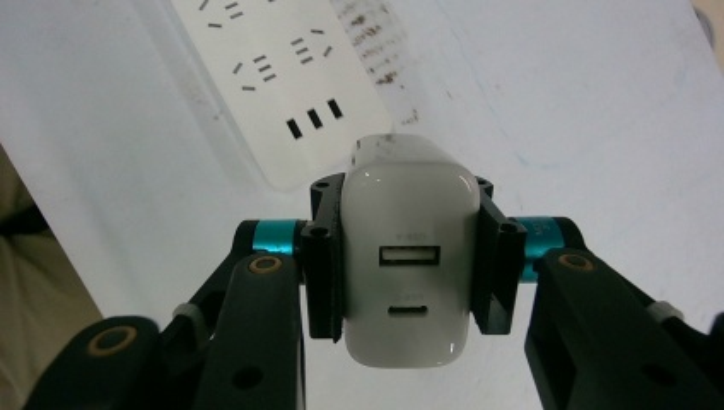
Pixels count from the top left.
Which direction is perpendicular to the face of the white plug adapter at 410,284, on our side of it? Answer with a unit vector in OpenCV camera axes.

(0.01, 0.25, -0.97)

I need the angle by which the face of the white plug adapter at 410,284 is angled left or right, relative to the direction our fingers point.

0°

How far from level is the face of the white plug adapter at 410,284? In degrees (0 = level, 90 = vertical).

18°

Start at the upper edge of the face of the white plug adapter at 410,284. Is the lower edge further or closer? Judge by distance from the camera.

further

